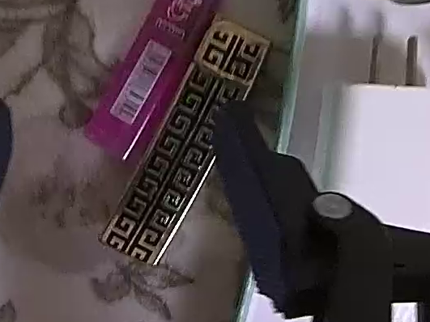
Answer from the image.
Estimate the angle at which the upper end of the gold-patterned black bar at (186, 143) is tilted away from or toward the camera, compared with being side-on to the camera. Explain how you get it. Ends: upper (237, 24); lower (129, 260)
Axis, lower to upper (right, down, forward): [0.40, -0.91, -0.13]
Result: toward by 8 degrees
